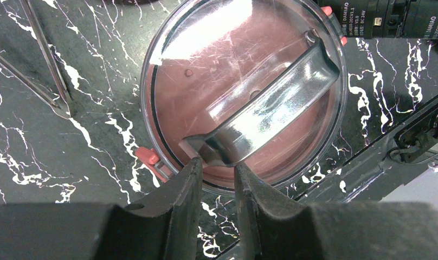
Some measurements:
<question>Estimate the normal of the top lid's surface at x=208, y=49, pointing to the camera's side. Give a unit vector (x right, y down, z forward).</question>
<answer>[0.18, 0.19, -0.97]</answer>
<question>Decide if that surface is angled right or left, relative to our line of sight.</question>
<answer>Right.</answer>
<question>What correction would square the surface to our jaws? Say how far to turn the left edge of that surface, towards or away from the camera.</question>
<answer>Turn it 11° away from the camera.</answer>
